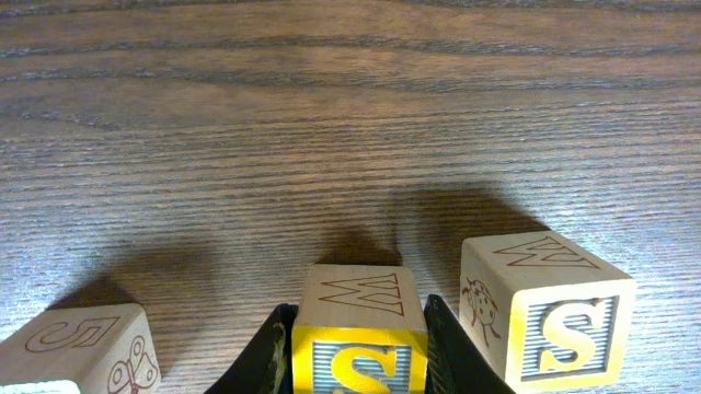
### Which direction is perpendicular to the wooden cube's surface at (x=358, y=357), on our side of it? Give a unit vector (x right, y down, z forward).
x=0.00, y=0.27, z=-0.96

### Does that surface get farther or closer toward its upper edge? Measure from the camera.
closer

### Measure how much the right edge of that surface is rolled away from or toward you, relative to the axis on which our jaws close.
0°

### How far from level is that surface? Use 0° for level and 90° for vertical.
4°

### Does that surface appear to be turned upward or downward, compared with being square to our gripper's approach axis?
up

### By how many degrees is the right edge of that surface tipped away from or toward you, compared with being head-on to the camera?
away by 1°

